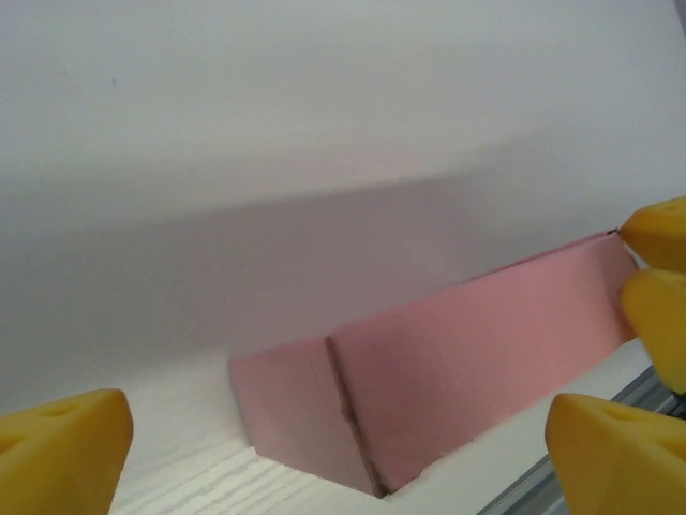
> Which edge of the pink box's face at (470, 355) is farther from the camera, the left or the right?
The right edge
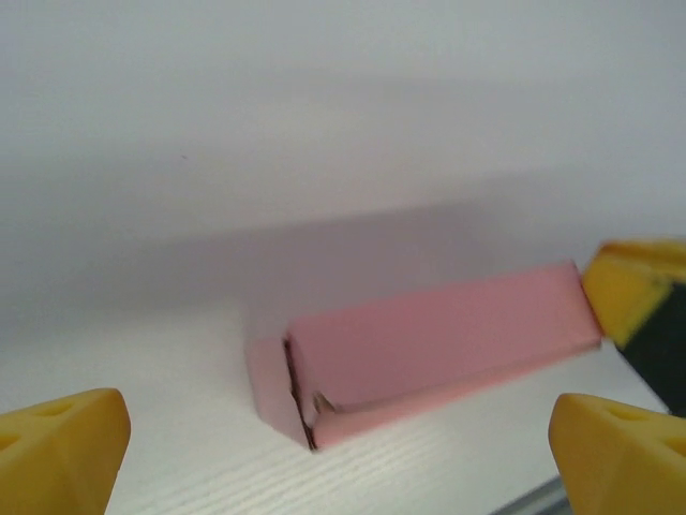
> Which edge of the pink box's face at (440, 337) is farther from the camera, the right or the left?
The right edge
